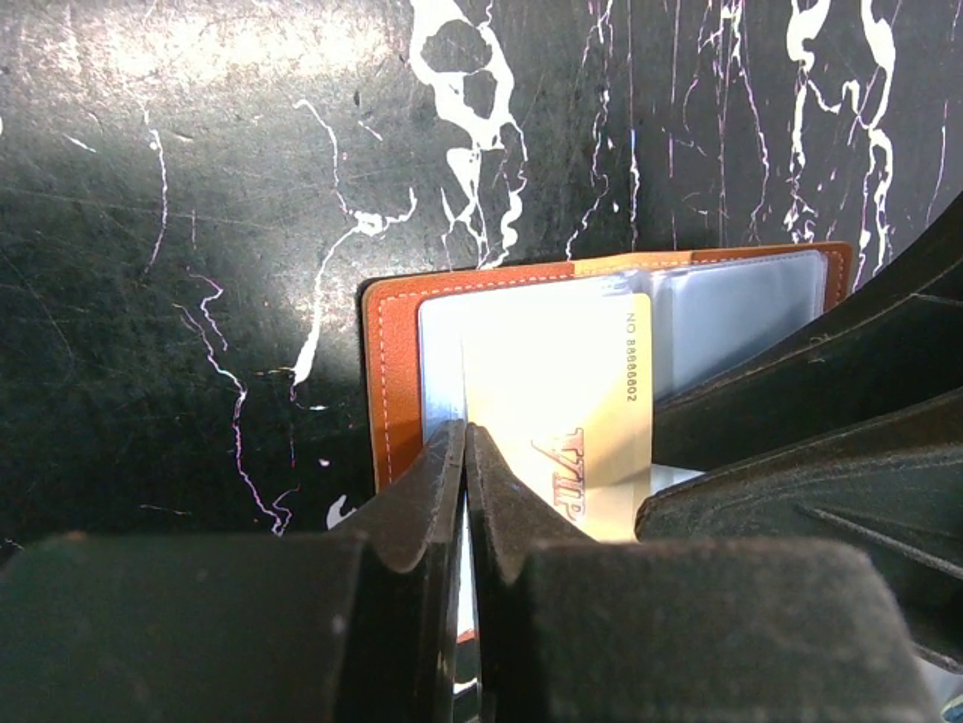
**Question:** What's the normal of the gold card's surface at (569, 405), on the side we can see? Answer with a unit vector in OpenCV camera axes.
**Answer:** x=0.35, y=0.19, z=-0.92

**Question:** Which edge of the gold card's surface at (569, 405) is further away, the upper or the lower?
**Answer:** Lower.

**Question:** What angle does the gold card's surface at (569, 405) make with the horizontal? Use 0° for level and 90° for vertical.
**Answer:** 12 degrees.

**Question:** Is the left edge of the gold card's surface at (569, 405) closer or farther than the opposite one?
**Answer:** Closer.

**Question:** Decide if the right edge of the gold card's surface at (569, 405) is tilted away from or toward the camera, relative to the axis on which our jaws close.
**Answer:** Away.

